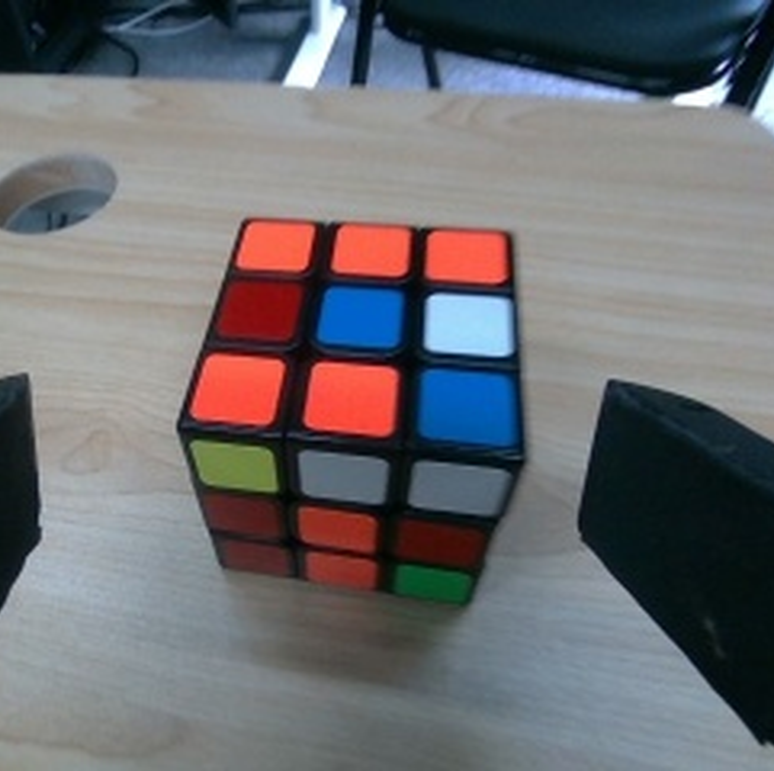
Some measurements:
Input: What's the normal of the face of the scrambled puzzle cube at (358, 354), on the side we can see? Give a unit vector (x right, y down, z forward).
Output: [0.05, -0.61, -0.79]
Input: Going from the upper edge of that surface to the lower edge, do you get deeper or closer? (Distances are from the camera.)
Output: Closer
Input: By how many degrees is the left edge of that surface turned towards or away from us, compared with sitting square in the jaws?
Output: 7 degrees away from us
